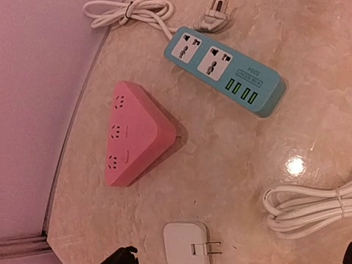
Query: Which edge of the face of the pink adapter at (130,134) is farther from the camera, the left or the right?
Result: the left edge
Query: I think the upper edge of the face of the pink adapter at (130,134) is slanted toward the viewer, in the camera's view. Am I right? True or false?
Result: false
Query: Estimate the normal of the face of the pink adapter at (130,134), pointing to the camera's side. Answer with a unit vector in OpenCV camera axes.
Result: (-0.71, -0.14, -0.69)
